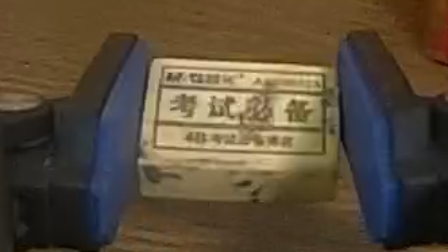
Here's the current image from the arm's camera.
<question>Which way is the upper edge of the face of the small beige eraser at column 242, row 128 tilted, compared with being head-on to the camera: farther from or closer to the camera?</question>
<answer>farther from the camera</answer>
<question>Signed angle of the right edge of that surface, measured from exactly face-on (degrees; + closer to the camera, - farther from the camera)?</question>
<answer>-2</answer>
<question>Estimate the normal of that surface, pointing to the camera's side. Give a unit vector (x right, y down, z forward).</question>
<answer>(0.02, -0.58, -0.82)</answer>
